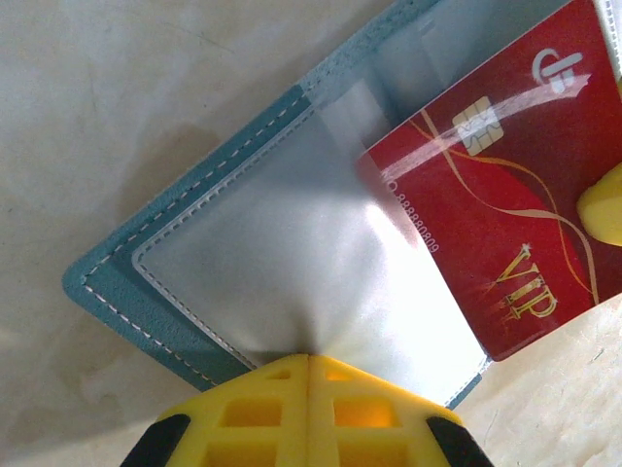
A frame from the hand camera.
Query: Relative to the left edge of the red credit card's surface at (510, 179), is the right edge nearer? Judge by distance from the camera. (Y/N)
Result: N
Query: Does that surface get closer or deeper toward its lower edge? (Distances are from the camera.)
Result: Deeper.
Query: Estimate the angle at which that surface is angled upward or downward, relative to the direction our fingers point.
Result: 0°.
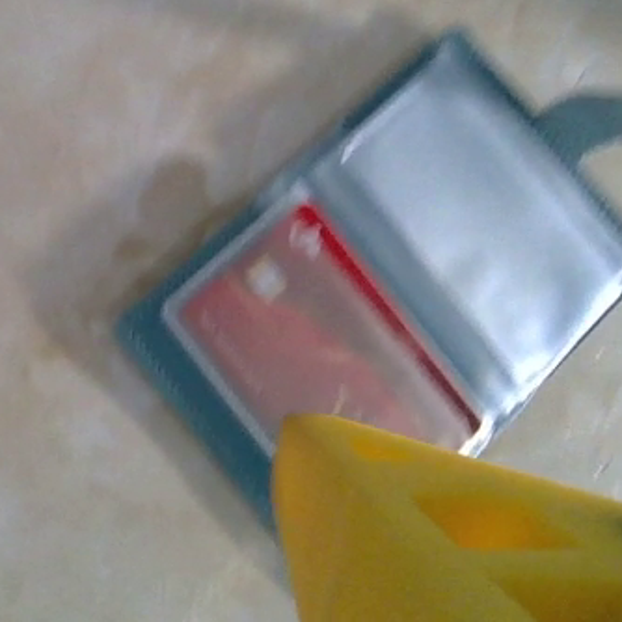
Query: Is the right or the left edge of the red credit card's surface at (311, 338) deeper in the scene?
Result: The right edge.
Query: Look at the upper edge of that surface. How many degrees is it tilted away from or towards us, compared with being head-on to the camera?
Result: Towards us by 2°.
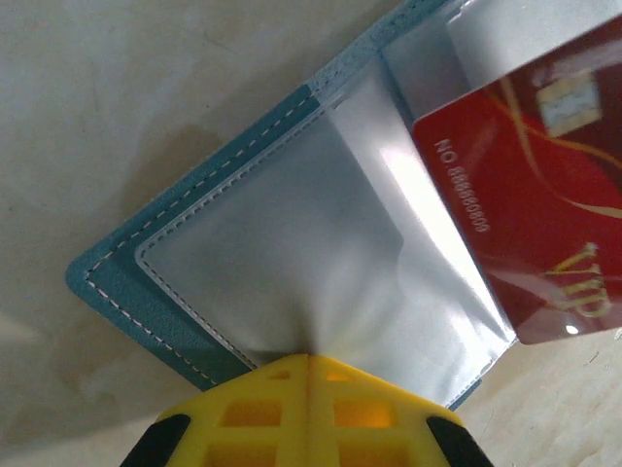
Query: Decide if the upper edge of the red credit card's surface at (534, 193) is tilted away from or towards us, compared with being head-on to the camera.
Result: Towards us.
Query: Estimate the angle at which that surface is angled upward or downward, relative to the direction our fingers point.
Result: Downward by 17°.
